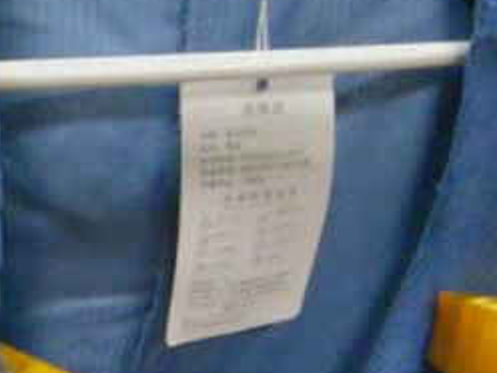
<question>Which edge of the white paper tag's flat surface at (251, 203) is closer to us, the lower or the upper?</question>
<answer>the upper edge</answer>
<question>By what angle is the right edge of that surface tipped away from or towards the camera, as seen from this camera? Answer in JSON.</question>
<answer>{"direction": "away", "degrees": 27}</answer>
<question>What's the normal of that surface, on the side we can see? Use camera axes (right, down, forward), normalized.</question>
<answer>x=0.42, y=0.33, z=-0.84</answer>
